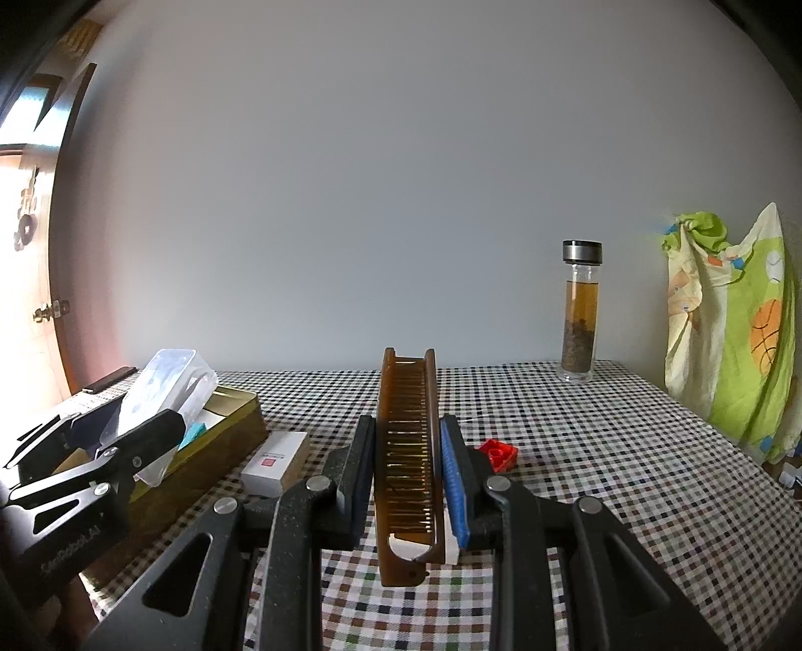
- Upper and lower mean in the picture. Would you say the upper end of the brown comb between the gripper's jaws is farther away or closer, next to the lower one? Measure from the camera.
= farther away
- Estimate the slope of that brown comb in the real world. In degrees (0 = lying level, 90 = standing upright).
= 33°
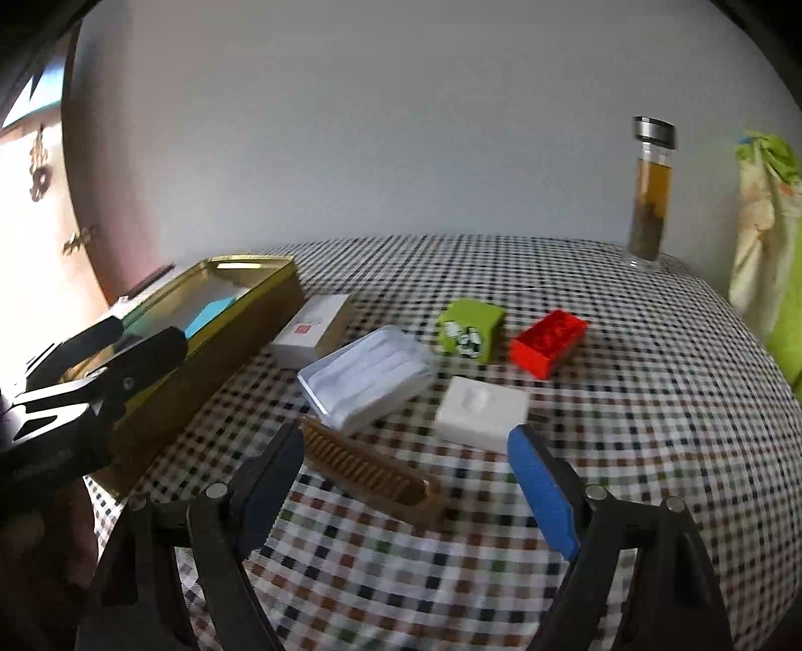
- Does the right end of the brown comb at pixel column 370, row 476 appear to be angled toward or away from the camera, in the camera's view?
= toward the camera
